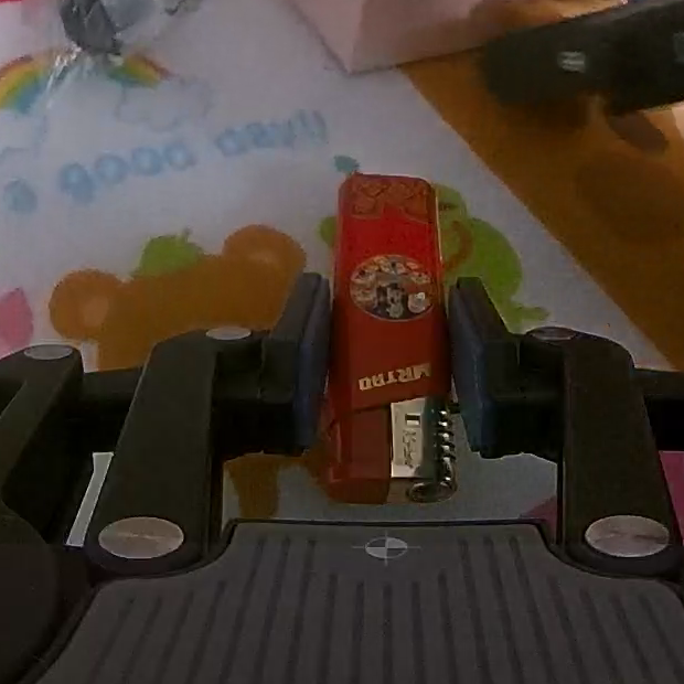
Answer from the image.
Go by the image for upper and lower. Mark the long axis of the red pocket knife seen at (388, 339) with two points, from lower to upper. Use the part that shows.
(385, 502) and (391, 174)
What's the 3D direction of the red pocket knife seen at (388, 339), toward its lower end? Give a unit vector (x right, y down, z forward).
x=-0.05, y=0.87, z=-0.49
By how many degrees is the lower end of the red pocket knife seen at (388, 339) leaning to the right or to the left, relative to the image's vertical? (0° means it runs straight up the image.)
left by 1°
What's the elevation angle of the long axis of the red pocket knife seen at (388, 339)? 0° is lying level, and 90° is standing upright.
5°
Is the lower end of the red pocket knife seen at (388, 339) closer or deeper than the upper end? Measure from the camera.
closer
